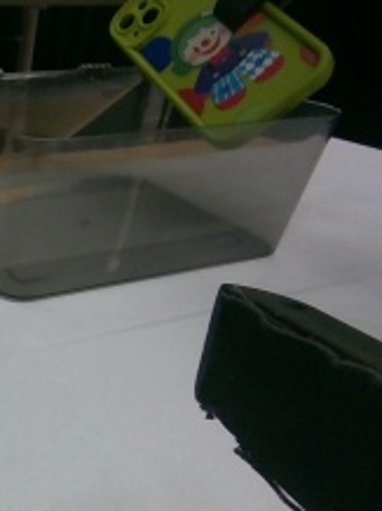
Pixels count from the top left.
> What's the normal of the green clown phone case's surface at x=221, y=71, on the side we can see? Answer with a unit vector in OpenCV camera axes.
[-0.33, -0.20, -0.92]
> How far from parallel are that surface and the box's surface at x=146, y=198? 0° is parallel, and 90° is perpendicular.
77 degrees
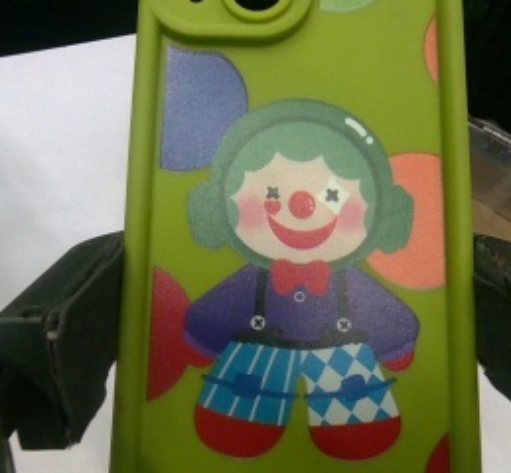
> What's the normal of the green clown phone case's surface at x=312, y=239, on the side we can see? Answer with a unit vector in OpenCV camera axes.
[-0.04, -0.12, -0.99]
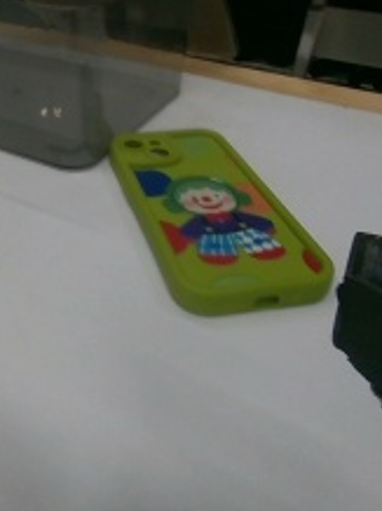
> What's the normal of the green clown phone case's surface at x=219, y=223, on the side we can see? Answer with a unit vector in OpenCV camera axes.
[0.14, -0.76, -0.64]
